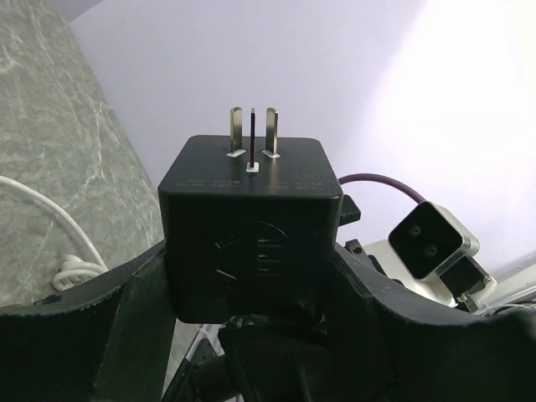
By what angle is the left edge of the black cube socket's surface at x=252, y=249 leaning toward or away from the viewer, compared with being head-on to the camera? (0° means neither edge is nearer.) 4 degrees away from the viewer
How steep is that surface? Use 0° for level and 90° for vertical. 83 degrees
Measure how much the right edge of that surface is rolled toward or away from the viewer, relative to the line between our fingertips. 0 degrees
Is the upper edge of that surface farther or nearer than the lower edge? nearer
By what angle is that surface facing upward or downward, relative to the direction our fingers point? 24 degrees upward
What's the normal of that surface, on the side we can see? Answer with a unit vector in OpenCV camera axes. (-0.01, 0.44, -0.90)
